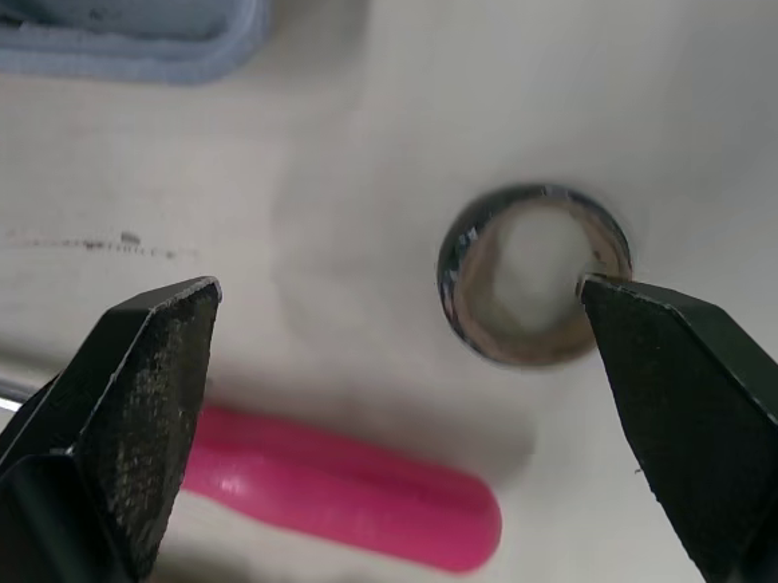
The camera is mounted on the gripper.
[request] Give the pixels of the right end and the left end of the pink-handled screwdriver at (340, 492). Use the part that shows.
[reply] (500, 539) and (189, 446)
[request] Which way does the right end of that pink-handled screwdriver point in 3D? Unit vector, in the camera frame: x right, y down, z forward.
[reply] x=0.93, y=0.32, z=0.17
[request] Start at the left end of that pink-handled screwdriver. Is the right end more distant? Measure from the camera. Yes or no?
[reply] Yes.
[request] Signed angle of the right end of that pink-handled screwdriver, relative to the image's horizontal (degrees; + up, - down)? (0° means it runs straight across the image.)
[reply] -17
